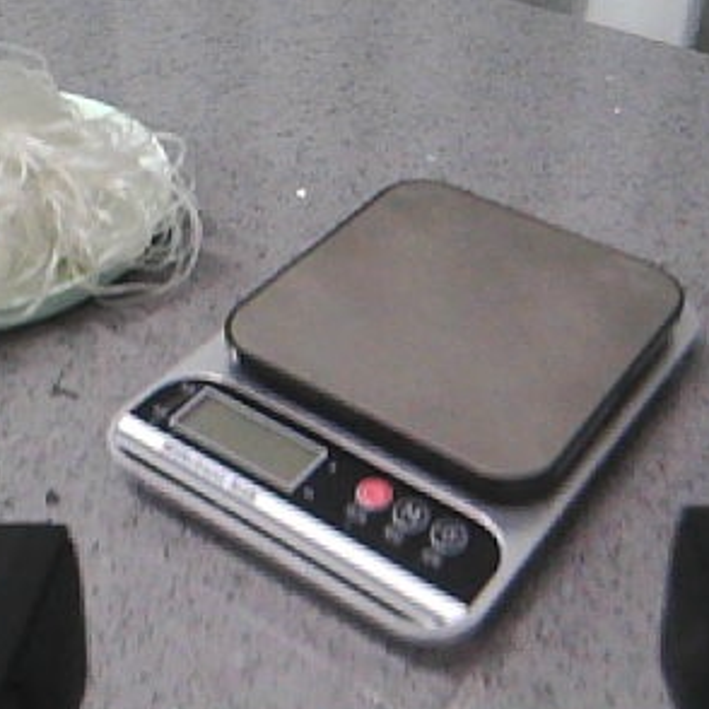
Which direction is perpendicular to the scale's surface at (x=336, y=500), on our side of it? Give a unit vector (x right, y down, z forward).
x=-0.01, y=-0.68, z=-0.73
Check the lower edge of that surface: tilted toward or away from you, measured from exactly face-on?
Toward me.
